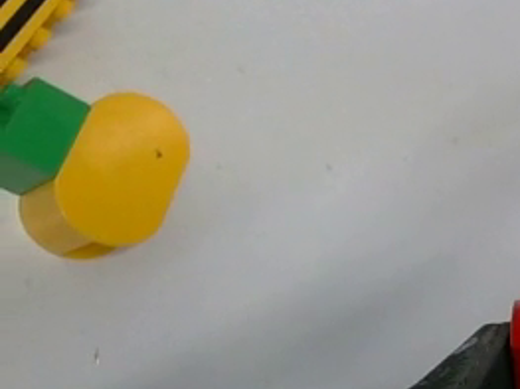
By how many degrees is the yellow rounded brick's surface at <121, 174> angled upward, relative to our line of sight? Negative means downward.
15
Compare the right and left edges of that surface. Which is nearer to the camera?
the left edge
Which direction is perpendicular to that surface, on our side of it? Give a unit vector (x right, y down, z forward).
(0.53, -0.22, -0.82)
